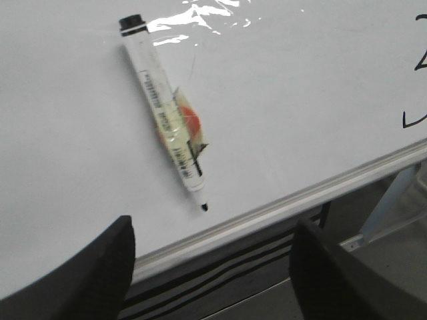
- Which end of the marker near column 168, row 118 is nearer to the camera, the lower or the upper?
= upper
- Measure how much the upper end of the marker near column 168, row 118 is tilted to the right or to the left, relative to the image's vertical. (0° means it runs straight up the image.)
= left by 21 deg
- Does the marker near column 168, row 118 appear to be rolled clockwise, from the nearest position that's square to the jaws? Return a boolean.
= false
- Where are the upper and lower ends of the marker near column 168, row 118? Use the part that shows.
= column 128, row 16 and column 205, row 211
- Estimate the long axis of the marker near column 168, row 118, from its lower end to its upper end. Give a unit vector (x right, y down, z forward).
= [-0.29, -0.83, -0.47]
